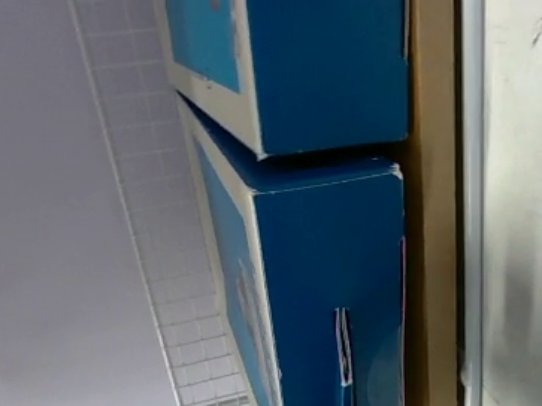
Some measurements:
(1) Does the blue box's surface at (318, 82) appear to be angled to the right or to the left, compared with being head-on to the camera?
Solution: To the right
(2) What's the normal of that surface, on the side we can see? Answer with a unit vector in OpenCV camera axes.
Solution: x=0.24, y=0.17, z=-0.96
